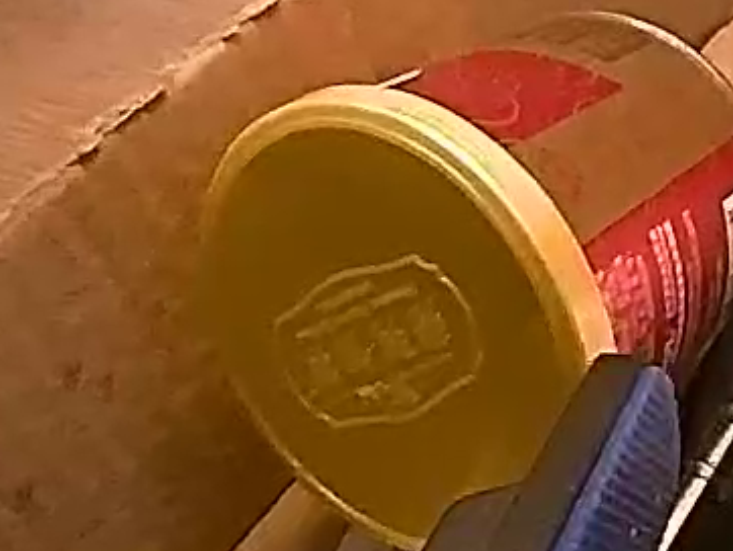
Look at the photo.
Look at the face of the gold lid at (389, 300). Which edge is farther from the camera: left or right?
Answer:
the left edge
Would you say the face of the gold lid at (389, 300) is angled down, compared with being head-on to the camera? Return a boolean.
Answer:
true
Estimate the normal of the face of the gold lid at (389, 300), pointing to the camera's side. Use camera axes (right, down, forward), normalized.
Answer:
[-0.55, 0.36, -0.75]
